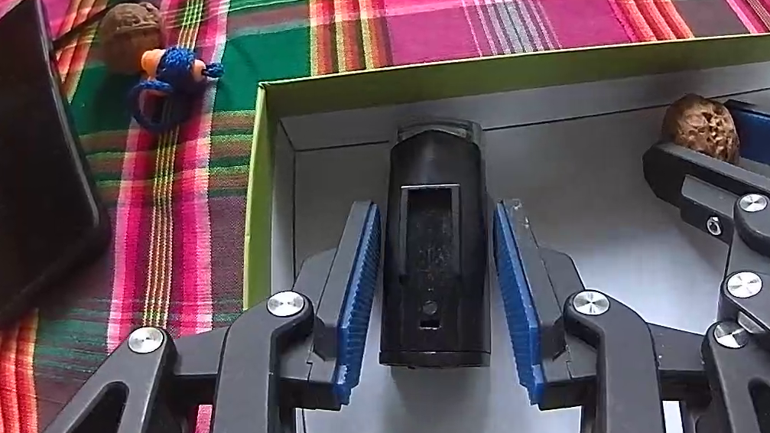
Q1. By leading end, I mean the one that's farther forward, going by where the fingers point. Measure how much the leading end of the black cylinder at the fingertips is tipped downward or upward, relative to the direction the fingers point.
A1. up by 42 degrees

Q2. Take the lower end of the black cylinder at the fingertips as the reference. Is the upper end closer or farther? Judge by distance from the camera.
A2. farther

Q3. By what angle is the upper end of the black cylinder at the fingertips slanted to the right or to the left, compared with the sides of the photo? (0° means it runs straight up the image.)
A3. right by 2 degrees

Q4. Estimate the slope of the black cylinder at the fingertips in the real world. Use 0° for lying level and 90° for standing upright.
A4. 4 degrees

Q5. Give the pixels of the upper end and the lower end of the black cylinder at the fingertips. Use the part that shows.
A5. 444,119 and 435,368

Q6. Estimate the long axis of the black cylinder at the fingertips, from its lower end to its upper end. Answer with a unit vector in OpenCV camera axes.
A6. (0.09, -0.95, 0.30)

